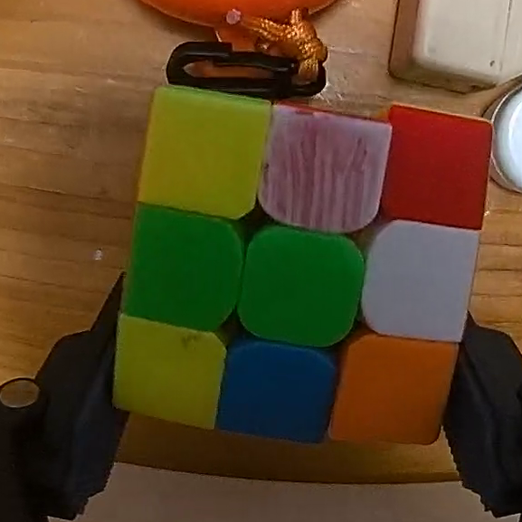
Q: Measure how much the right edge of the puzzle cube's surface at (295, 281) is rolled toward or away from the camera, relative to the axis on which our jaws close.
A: 1 degree toward the camera.
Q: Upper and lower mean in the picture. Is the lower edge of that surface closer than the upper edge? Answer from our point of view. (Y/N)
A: N
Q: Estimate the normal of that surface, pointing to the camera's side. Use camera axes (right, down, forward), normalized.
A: x=-0.04, y=0.18, z=-0.98
